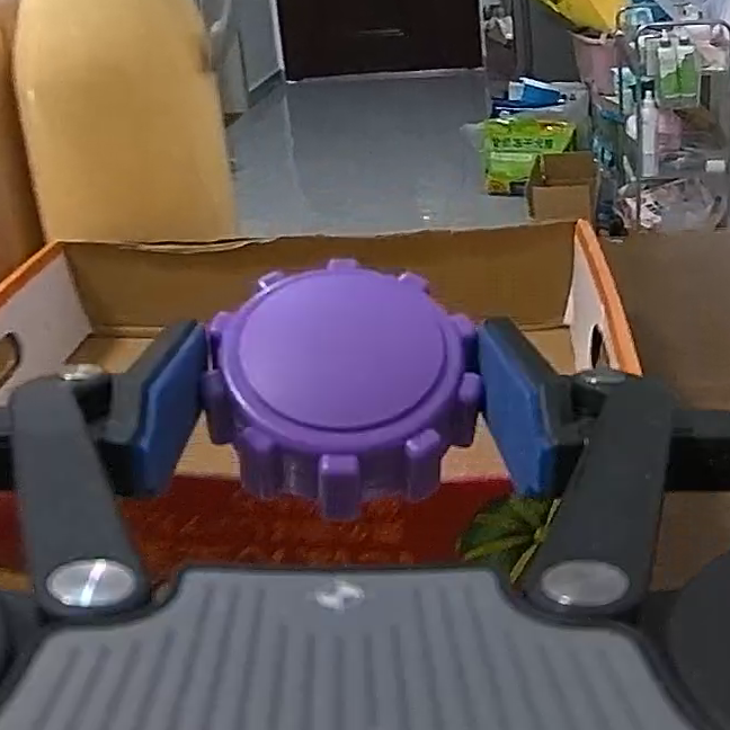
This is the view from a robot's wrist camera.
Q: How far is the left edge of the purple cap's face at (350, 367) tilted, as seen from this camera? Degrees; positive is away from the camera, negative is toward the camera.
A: 1
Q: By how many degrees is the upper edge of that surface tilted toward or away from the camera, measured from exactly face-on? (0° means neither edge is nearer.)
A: Away by 34 degrees.
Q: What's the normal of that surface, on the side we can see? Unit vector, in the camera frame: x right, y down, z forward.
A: [0.00, -0.56, -0.83]
